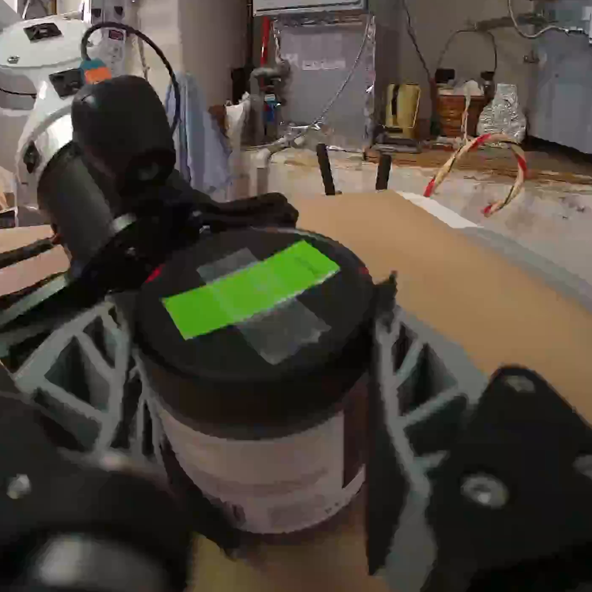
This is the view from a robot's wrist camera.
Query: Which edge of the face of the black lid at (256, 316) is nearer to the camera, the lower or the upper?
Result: lower
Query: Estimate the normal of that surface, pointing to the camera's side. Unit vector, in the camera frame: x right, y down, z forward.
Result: [-0.02, -0.68, -0.73]
